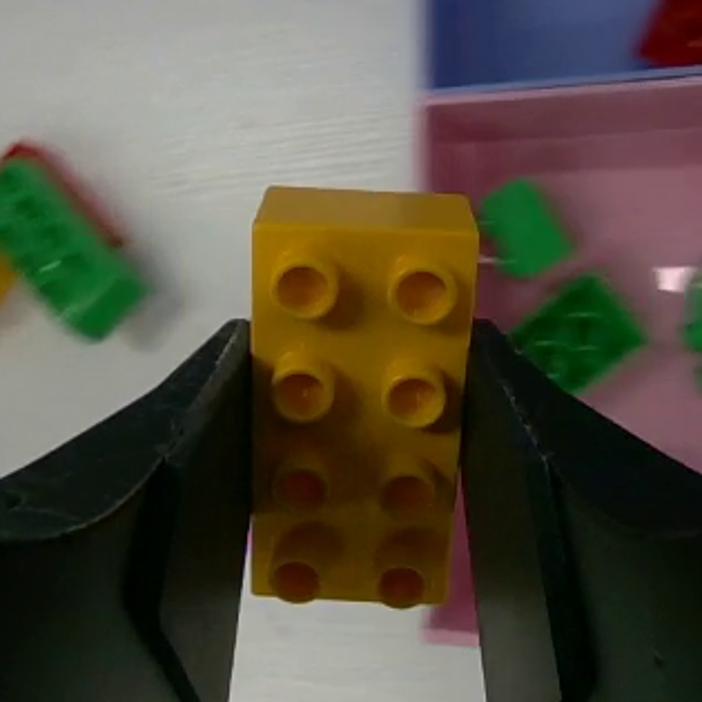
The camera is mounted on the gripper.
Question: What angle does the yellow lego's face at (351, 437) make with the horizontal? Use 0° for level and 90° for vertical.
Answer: 26°

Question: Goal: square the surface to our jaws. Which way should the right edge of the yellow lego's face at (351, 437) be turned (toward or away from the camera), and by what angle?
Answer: 0°

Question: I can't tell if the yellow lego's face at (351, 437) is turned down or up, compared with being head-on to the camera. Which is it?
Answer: down

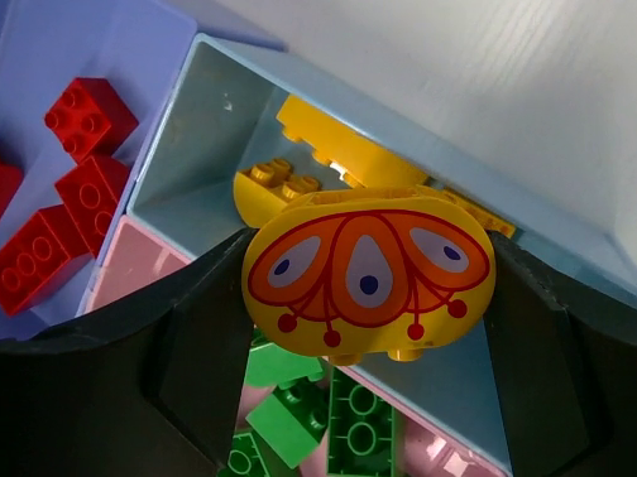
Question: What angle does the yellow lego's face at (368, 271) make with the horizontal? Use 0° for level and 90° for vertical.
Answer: 18°

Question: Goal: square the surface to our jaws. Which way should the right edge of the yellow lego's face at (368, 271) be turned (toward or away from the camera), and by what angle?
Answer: turn it toward the camera by 2°

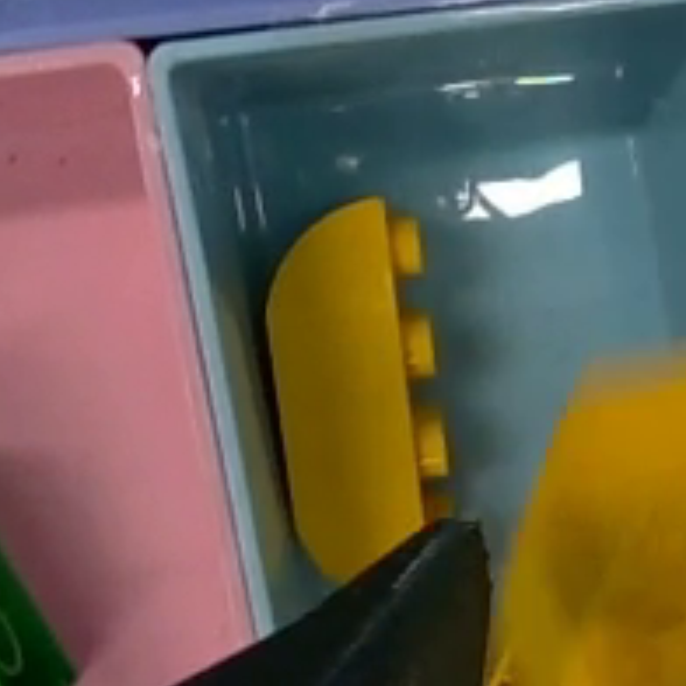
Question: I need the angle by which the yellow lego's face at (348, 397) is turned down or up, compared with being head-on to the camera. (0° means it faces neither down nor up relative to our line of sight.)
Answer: down by 9°

